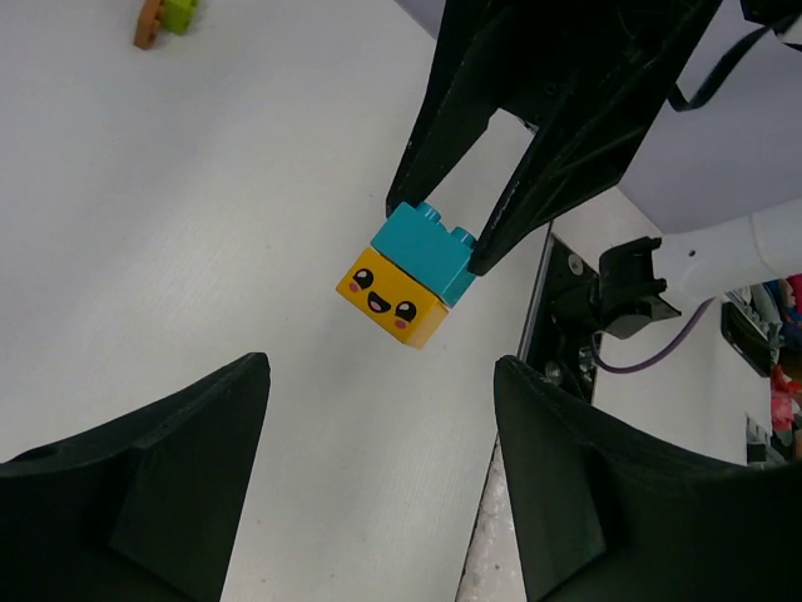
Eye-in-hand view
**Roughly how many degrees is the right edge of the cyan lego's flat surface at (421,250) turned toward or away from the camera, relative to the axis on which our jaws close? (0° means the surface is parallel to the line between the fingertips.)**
10° toward the camera

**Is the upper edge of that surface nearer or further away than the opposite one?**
further away

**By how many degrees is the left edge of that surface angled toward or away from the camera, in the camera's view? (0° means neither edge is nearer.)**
8° away from the camera

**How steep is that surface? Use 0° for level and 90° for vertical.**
44°

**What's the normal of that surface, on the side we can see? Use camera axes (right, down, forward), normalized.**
x=-0.17, y=-0.18, z=-0.97

